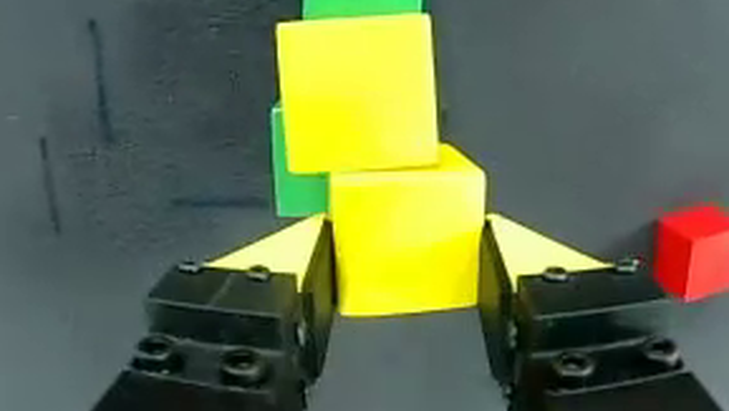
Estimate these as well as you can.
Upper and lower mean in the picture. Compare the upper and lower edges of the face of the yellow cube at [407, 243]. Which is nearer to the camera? upper
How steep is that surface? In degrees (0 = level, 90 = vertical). 5°
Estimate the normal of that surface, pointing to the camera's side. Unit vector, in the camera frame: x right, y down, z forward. (-0.01, 0.41, -0.91)
